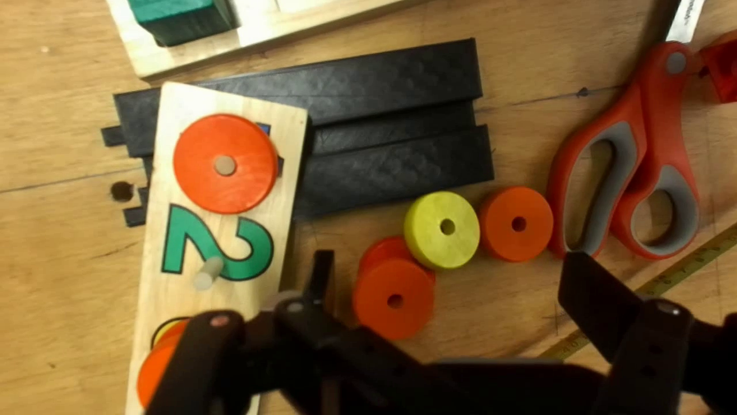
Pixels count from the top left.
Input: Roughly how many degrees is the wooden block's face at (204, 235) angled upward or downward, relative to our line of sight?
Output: Down by 15 deg.
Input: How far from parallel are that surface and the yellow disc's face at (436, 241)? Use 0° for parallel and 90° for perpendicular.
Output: 19 deg.
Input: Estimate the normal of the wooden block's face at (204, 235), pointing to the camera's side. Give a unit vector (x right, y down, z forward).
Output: (0.15, 0.19, -0.97)
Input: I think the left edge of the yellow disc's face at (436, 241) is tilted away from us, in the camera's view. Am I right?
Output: No.
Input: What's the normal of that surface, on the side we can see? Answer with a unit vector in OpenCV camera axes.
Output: (0.23, -0.14, -0.96)
